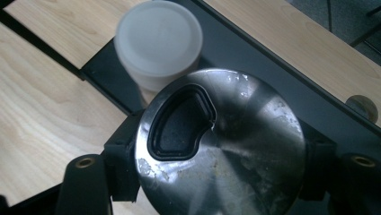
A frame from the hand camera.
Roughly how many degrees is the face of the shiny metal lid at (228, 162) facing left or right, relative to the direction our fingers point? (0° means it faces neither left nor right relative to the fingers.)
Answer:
left by 4°
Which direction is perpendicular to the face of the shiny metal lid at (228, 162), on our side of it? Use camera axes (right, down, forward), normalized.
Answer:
x=-0.05, y=-0.17, z=-0.98
